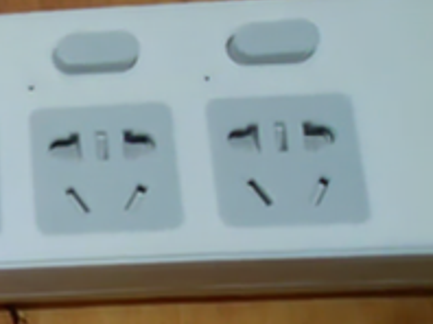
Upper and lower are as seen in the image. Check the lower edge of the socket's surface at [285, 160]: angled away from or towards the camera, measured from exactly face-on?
towards

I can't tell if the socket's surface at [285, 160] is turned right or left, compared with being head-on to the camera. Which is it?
right

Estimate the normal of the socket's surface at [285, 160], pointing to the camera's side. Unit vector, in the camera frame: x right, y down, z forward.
x=0.29, y=-0.41, z=-0.87

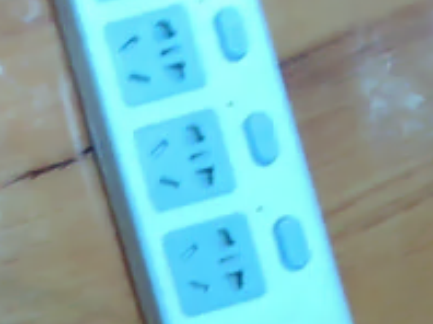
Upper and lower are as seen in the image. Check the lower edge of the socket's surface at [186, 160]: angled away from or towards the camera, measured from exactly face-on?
towards

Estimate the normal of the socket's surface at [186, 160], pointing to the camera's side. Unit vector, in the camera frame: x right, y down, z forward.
x=0.24, y=-0.18, z=-0.95

